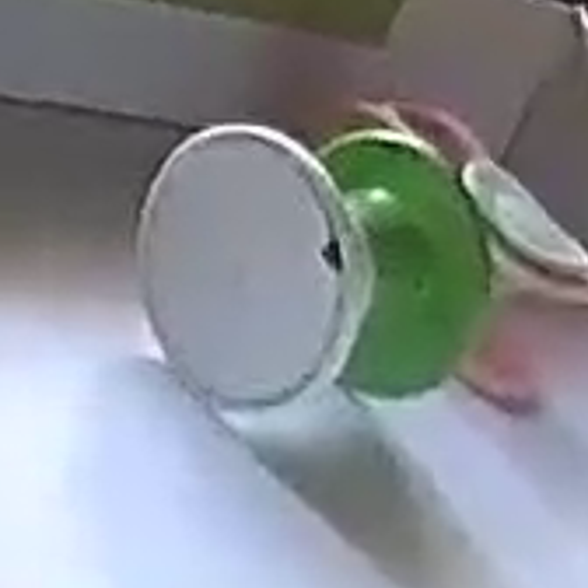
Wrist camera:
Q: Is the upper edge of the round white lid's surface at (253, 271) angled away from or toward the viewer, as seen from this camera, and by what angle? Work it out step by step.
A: Normal (right, down, forward): x=-0.62, y=0.07, z=-0.78
Result: 5° toward the viewer
